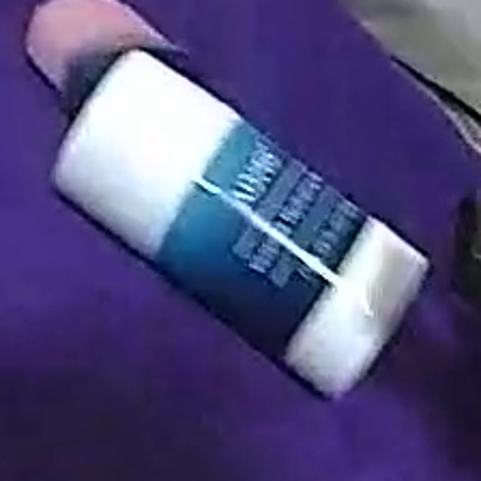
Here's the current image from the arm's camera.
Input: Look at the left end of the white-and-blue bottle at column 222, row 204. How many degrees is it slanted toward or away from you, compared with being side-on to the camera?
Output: Away by 5°
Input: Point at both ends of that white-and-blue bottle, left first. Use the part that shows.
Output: column 50, row 67 and column 385, row 350
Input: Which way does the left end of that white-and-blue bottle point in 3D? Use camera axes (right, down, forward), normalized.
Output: [-0.78, -0.63, 0.06]
